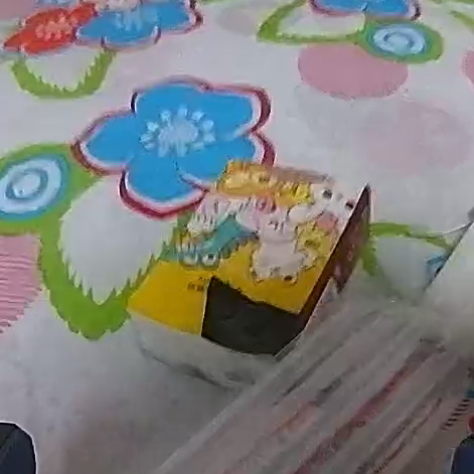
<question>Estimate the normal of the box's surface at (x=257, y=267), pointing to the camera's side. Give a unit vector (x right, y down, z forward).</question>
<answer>(-0.01, -0.63, -0.78)</answer>
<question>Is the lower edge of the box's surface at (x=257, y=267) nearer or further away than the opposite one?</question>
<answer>nearer</answer>
